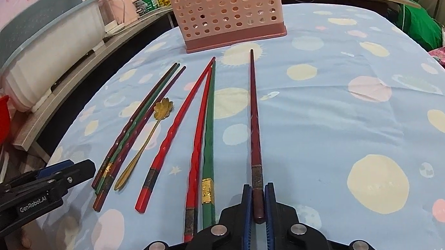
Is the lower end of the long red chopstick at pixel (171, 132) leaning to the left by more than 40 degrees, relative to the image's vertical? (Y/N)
N
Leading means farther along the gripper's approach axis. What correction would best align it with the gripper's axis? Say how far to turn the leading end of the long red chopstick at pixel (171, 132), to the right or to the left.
turn it 7 degrees to the left
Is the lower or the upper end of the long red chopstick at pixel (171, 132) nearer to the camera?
the lower end
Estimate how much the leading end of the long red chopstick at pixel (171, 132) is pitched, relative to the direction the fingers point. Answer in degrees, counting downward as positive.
-35
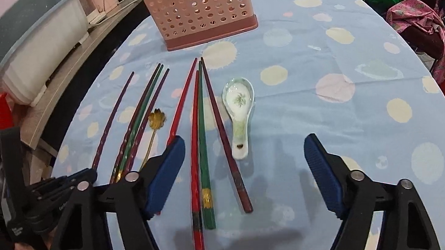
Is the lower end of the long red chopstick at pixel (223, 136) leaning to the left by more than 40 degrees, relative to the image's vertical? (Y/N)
N
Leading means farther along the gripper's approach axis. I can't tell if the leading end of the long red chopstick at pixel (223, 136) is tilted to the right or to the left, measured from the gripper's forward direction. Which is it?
to the left
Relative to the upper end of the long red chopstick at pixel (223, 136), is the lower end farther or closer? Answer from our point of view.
closer
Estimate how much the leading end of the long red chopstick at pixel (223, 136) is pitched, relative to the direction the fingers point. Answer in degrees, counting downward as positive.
-29
